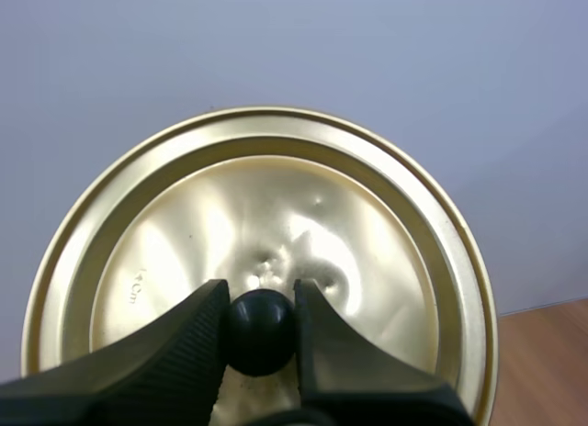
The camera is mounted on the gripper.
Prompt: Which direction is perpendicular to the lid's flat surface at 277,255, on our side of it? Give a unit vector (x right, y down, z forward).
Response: x=0.01, y=-0.16, z=-0.99

